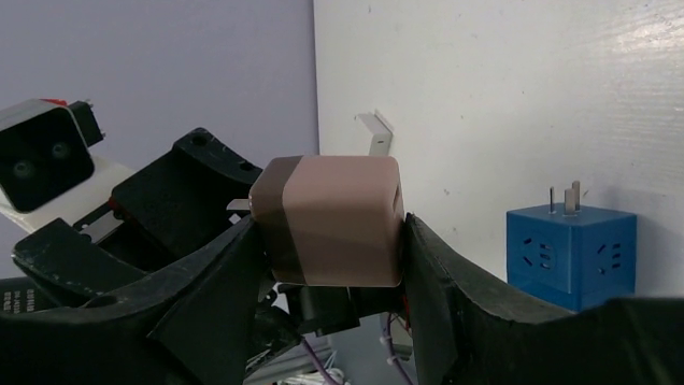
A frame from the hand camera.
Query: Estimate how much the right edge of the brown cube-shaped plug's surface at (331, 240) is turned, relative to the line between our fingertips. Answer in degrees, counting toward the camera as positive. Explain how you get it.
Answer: Normal (right, down, forward): (-0.14, 0.57, -0.81)
Line between the fingertips: (1.00, 0.00, -0.03)
Result: 7
